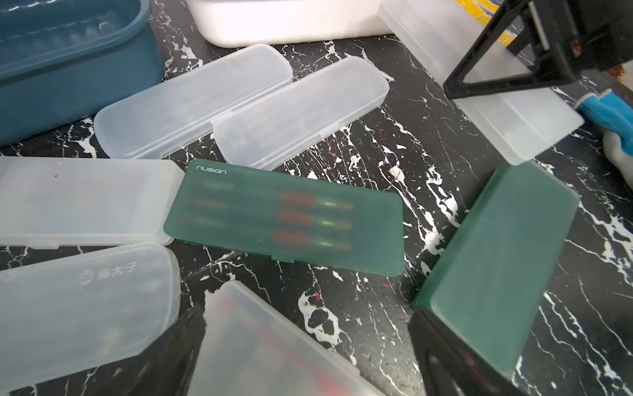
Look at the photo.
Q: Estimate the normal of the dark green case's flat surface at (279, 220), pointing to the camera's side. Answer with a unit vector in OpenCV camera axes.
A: (0.08, -0.37, -0.93)
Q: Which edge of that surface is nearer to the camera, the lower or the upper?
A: the lower edge
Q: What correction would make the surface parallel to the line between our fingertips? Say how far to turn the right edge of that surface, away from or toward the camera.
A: turn it toward the camera by 3 degrees
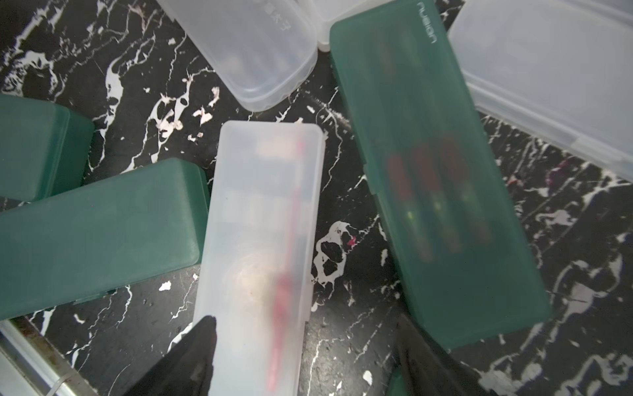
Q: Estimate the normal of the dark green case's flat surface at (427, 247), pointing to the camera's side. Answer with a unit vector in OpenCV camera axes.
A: (-0.08, -0.13, -0.99)
